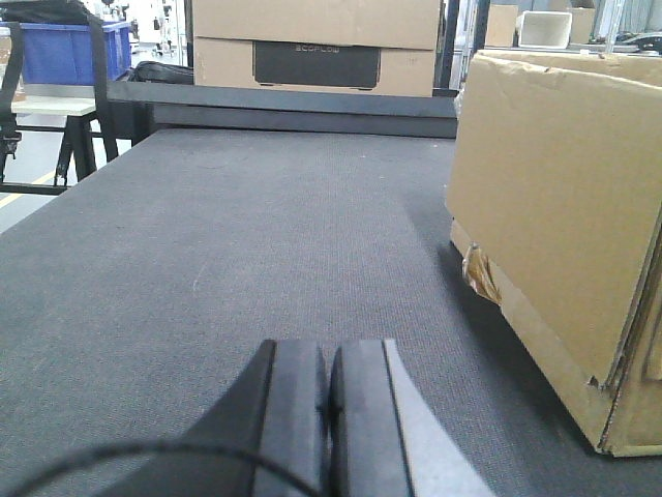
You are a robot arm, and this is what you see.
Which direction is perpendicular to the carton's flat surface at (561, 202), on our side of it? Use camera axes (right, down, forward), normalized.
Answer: x=-1.00, y=-0.01, z=-0.09
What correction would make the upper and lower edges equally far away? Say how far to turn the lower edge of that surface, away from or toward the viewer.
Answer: turn it 3° away from the viewer
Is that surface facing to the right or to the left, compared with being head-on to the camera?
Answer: to the left
